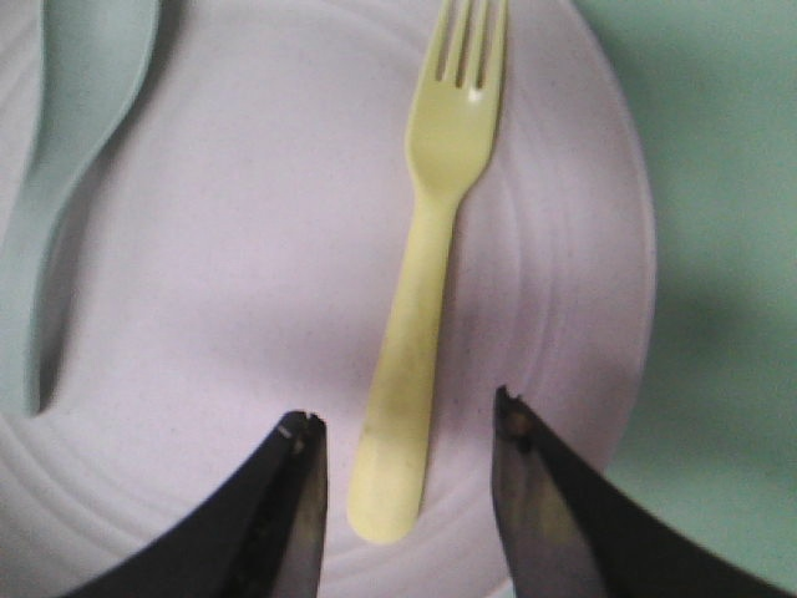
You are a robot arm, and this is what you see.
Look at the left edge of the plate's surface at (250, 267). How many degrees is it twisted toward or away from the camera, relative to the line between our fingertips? 0 deg
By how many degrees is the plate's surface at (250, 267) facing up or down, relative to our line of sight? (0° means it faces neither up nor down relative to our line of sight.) 3 deg down
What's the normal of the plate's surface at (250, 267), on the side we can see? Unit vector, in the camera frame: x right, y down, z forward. x=-0.02, y=0.09, z=-1.00
